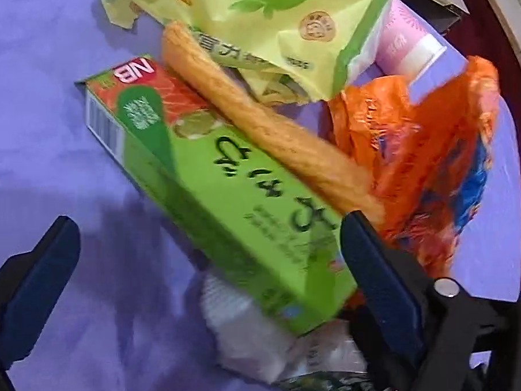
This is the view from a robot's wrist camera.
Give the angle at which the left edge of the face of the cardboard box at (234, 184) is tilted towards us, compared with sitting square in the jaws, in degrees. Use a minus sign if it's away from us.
4
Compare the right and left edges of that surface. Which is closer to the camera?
Left.
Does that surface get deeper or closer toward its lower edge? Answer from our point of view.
Closer.
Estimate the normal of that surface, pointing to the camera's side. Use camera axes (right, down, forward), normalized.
[0.21, -0.42, -0.88]
